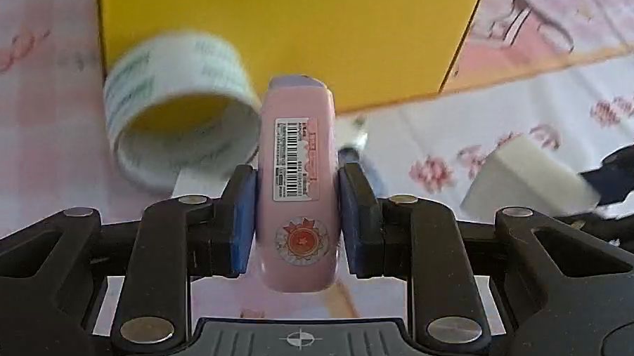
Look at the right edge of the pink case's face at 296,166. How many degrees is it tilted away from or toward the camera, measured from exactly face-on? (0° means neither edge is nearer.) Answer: 2 degrees toward the camera
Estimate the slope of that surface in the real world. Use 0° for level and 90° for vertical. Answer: 17 degrees
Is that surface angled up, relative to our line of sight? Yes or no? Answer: yes
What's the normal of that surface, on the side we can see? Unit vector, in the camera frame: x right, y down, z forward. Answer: (0.00, -0.42, -0.91)
